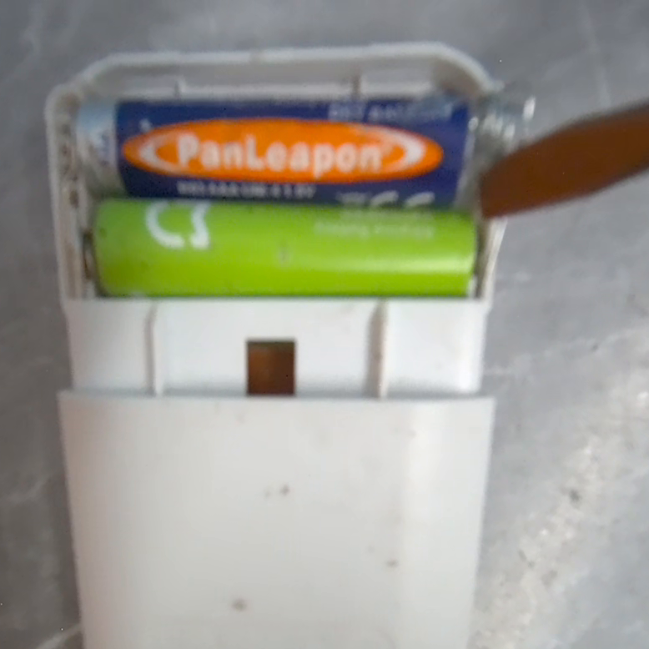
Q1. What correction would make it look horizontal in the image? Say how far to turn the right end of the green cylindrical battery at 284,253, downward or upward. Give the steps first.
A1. Ends: right 475,262; left 93,243
Result: Turn it upward by 3 degrees.

